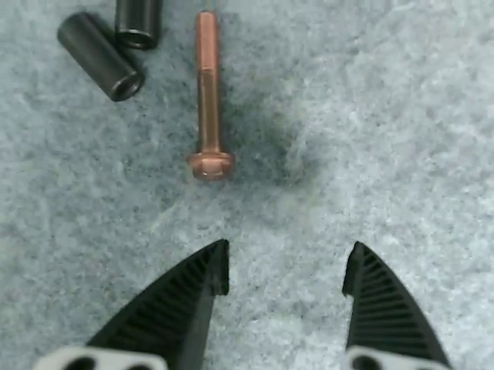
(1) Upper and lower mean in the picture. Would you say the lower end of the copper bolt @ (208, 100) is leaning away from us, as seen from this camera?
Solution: Nope
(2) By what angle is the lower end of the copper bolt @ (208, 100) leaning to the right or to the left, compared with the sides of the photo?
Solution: To the right by 2°
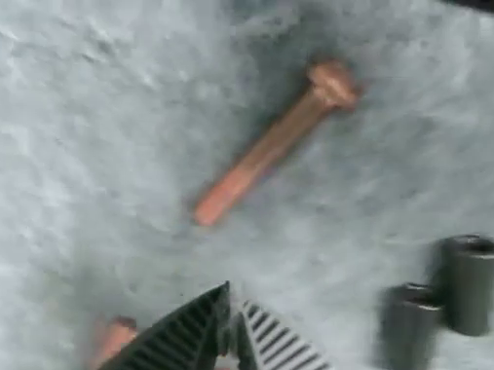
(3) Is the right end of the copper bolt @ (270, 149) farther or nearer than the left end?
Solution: Nearer
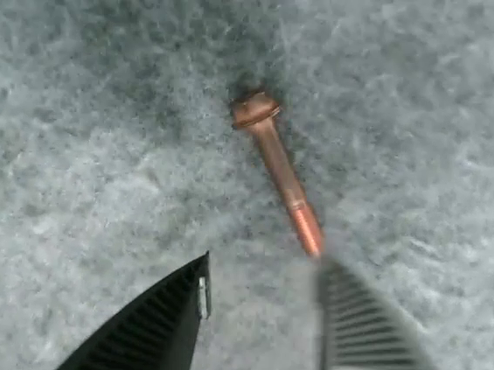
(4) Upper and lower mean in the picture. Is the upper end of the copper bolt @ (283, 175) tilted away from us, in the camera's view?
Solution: Nope
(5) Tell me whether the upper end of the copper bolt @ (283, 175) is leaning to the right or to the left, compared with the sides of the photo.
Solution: To the left
